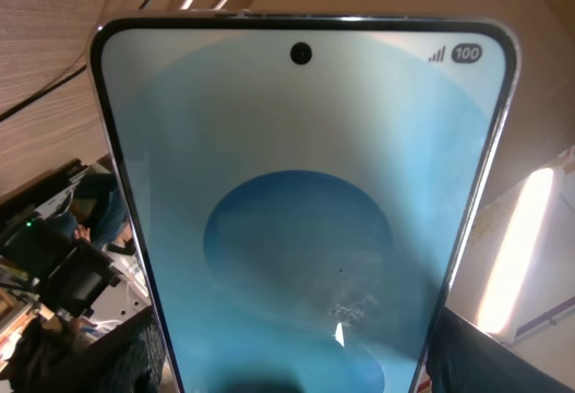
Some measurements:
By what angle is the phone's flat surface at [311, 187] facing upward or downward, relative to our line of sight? Downward by 23 deg
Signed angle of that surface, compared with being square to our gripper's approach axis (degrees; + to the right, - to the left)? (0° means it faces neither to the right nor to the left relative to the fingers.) -1
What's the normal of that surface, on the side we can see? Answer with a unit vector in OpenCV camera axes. (-0.04, 0.42, -0.91)
